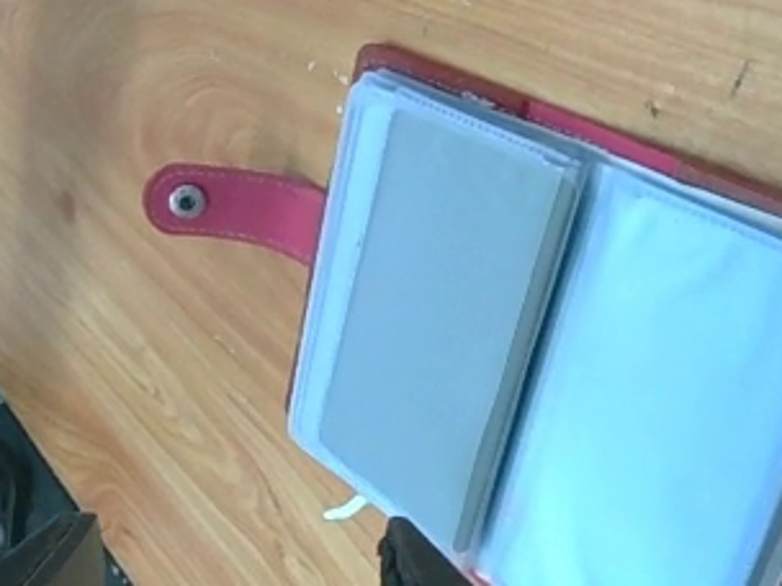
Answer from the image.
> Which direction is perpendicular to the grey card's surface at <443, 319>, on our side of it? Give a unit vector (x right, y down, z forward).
(-0.75, 0.03, -0.66)
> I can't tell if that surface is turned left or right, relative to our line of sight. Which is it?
Left
